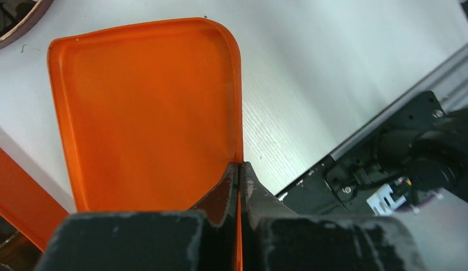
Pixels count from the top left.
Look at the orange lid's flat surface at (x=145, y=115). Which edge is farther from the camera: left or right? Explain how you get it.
Normal (right, down, forward): x=-0.38, y=0.19, z=-0.91
Result: Left.
